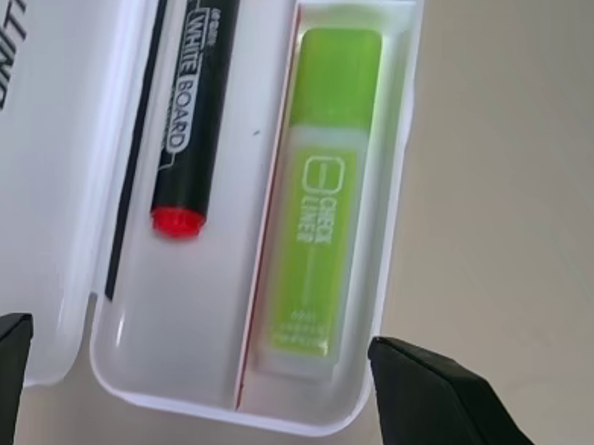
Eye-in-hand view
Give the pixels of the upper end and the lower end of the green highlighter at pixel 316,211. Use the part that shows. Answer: 334,28 and 299,376
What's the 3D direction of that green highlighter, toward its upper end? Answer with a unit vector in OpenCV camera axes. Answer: [0.08, -0.95, 0.30]
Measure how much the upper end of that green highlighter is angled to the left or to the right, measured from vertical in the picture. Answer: right by 6°
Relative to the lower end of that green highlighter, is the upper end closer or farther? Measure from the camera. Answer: farther
